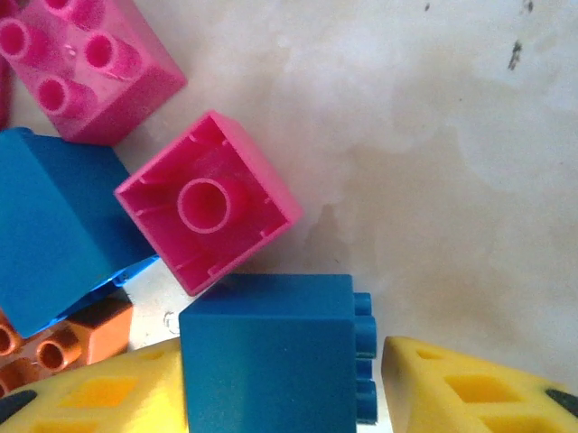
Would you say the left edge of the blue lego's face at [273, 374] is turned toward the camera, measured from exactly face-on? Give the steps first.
Normal (right, down, forward): [-0.12, 0.10, -0.99]
Result: no
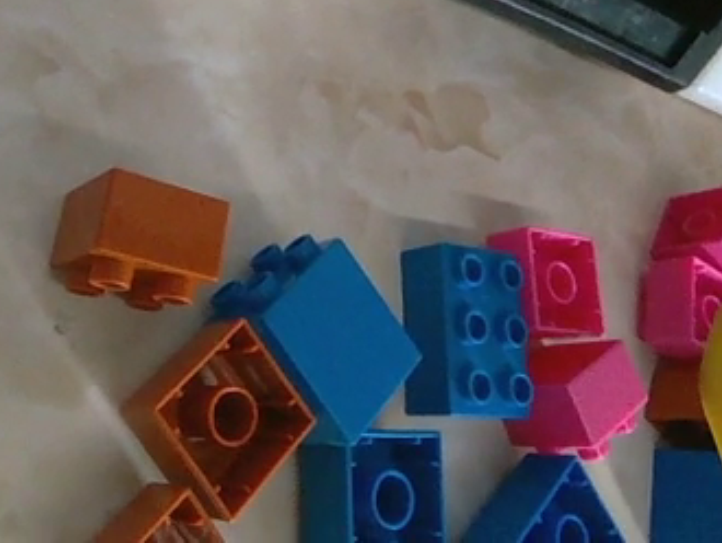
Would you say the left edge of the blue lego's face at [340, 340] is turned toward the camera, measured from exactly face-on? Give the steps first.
Normal (right, down, forward): [0.57, -0.14, -0.81]
Result: yes
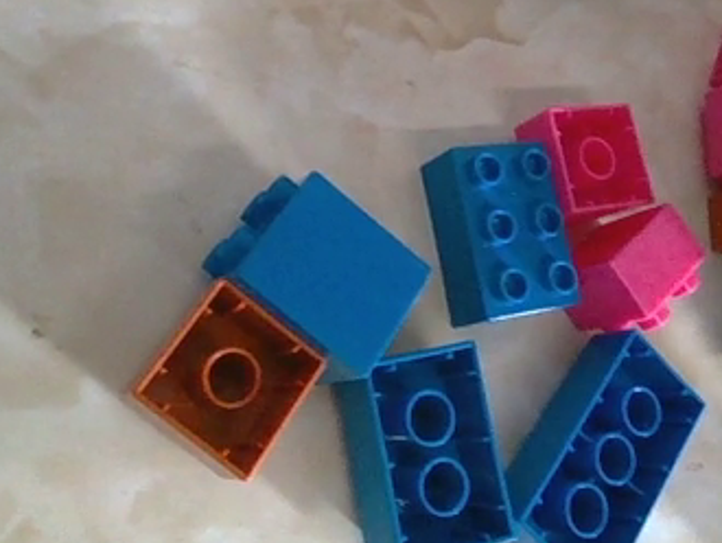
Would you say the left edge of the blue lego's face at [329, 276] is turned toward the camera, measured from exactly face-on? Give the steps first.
Normal (right, down, forward): [0.36, -0.16, -0.92]
Result: yes
